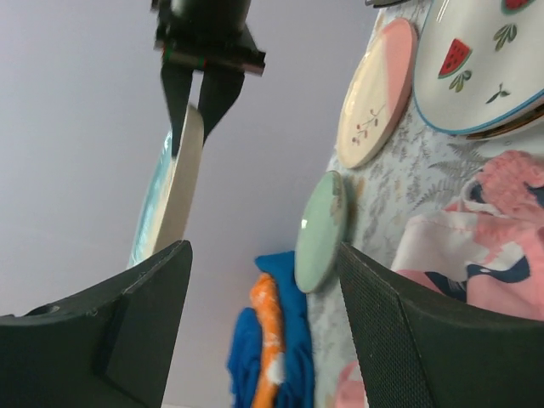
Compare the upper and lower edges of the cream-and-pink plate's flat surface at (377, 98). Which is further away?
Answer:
upper
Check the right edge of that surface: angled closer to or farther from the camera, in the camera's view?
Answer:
closer
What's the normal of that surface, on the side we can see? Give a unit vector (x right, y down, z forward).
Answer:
[-0.96, -0.25, -0.14]
